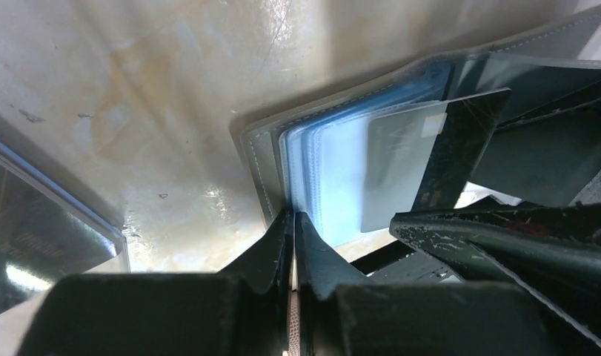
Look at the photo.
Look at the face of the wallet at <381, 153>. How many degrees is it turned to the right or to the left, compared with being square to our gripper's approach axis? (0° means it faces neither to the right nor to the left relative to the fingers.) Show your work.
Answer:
Normal (right, down, forward): x=0.26, y=0.69, z=-0.68
Fingers: x=-0.01, y=-0.76, z=0.65
Result: Right by 14°
